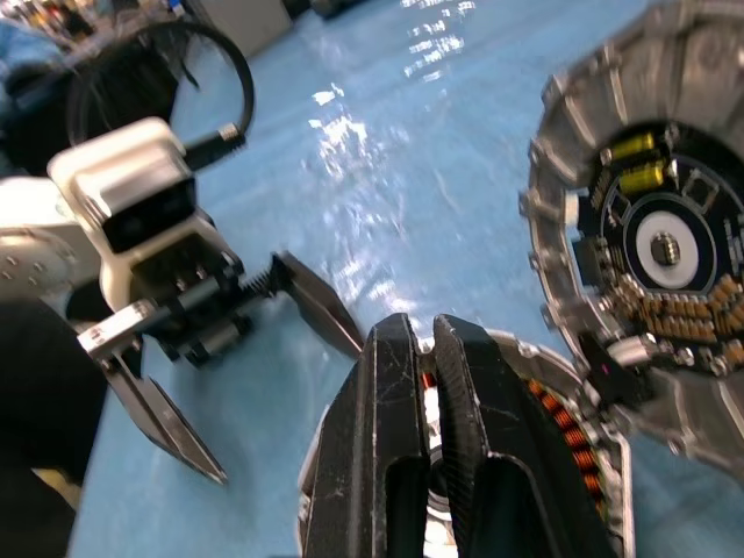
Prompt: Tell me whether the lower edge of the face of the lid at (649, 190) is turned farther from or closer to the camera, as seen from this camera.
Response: farther

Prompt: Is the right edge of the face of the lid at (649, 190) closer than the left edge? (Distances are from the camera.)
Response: yes

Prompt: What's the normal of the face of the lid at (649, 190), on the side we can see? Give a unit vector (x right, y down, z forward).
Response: (-0.93, 0.26, -0.26)

